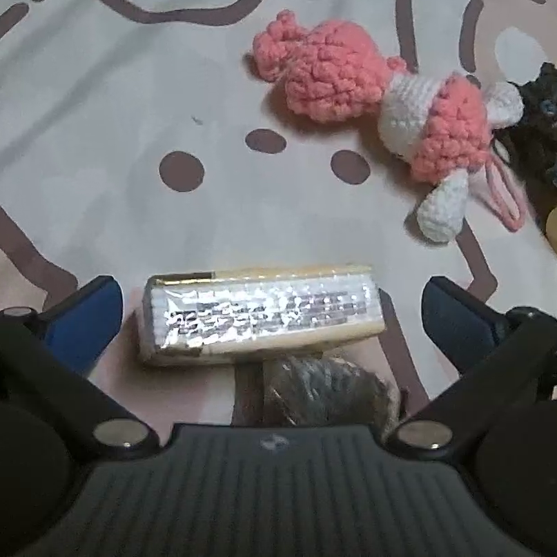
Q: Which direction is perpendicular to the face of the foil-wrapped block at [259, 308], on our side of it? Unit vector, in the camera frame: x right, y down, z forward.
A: x=0.31, y=-0.25, z=-0.92
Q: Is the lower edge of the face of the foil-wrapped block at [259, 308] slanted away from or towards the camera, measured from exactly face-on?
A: towards
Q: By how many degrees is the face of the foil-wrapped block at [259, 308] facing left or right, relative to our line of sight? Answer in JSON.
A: {"direction": "right", "degrees": 16}
